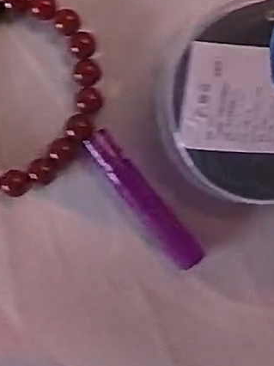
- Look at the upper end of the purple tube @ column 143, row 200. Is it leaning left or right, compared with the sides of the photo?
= left
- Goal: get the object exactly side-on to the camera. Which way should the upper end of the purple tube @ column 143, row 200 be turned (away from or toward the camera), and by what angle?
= turn it 9° away from the camera
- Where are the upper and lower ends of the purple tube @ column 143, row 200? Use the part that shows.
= column 92, row 133 and column 196, row 265
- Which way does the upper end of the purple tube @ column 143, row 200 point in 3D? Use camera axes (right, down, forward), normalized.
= (-0.58, -0.80, -0.12)
